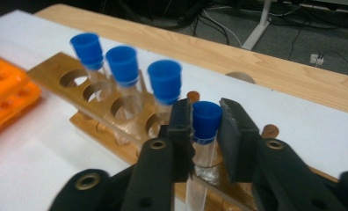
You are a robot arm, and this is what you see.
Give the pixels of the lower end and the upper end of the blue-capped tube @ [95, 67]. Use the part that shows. [107, 98] and [81, 33]
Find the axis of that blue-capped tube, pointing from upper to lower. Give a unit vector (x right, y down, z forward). (0.02, 0.67, 0.74)
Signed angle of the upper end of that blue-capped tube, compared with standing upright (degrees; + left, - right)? -6
